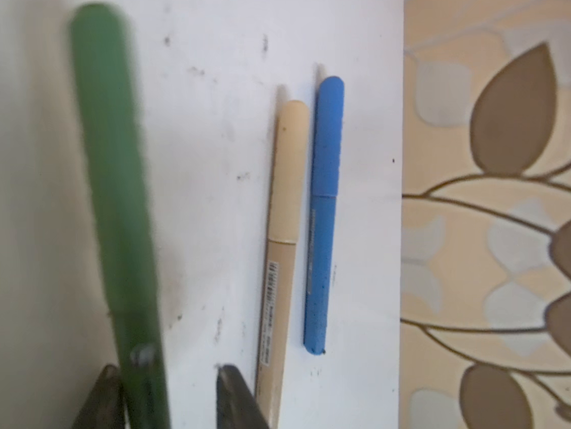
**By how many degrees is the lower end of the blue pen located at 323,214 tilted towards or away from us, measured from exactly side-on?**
6 degrees away from us

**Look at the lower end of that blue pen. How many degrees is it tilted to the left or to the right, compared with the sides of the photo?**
4 degrees to the left

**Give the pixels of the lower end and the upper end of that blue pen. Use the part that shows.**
312,354 and 333,76

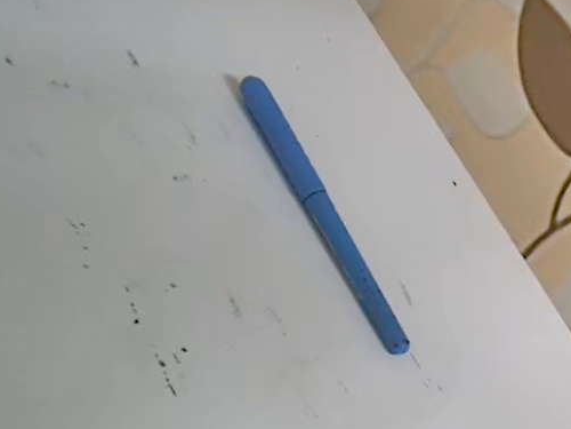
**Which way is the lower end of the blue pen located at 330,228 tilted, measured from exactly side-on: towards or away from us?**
Towards us

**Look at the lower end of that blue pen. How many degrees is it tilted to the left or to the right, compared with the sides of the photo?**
30 degrees to the right

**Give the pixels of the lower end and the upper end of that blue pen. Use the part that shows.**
402,355 and 244,78

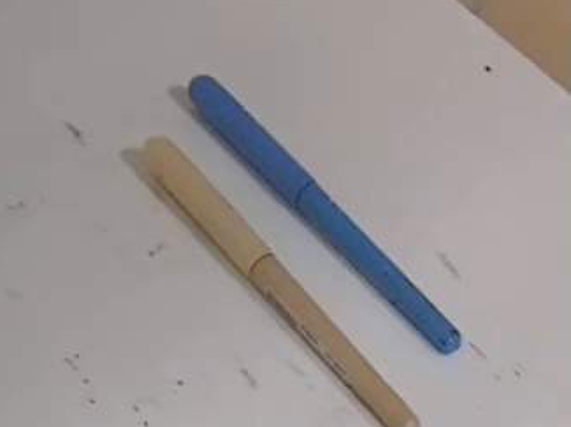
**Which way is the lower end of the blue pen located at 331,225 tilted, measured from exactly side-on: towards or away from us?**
Towards us

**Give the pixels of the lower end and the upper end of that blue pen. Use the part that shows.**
457,351 and 190,83

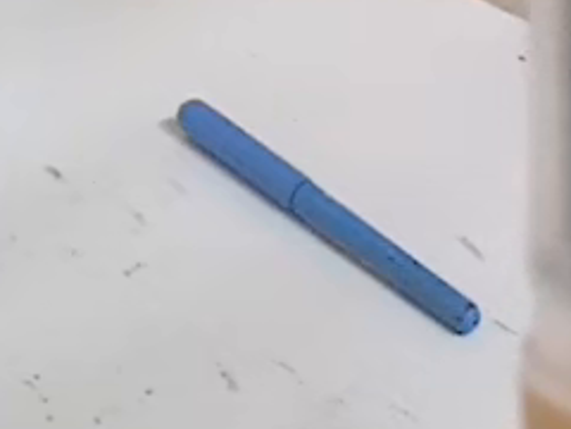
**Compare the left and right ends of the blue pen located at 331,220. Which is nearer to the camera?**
The right end

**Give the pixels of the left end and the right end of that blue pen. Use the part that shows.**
178,109 and 476,326

